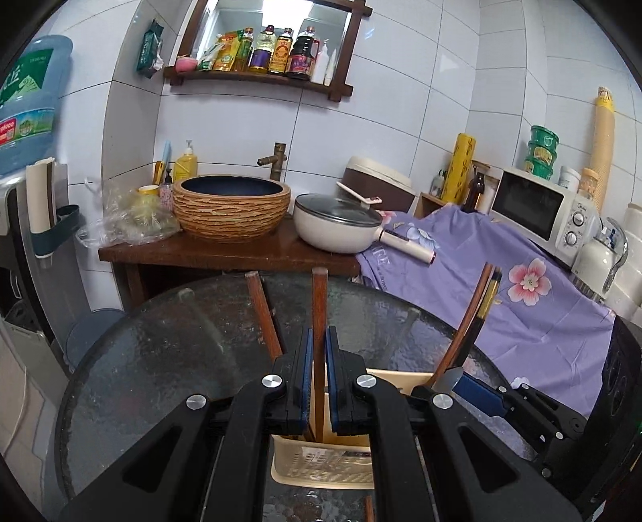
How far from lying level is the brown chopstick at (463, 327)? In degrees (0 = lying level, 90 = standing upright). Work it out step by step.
Ends: upper (489, 263); lower (431, 388)
Axis, lower to upper (right, down, forward): x=0.44, y=-0.90, z=0.03
Up: x=0.20, y=-0.87, z=-0.44
Result: 59 degrees
